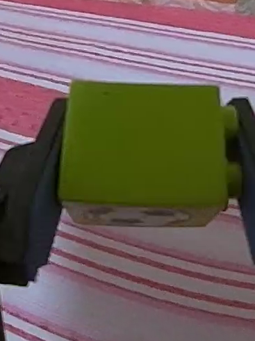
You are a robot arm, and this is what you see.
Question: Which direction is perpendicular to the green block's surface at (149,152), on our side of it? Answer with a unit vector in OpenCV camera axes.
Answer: (-0.04, -0.31, -0.95)

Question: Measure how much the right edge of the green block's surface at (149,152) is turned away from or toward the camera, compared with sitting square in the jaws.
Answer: 1° toward

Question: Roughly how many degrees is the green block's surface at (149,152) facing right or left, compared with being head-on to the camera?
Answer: 0°

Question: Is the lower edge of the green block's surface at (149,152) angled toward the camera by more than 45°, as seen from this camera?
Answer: No

